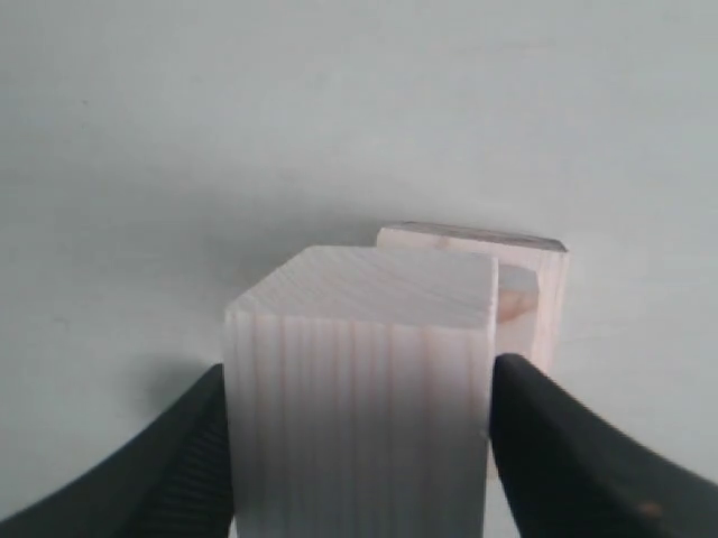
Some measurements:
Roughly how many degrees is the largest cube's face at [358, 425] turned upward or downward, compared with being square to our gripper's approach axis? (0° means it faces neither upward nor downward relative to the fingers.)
11° up
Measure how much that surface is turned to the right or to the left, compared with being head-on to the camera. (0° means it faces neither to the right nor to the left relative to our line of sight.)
9° left
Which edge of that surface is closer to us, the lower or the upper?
Upper
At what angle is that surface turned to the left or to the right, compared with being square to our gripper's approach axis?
9° left
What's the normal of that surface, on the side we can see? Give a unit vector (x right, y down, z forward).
[-0.14, 0.20, -0.97]
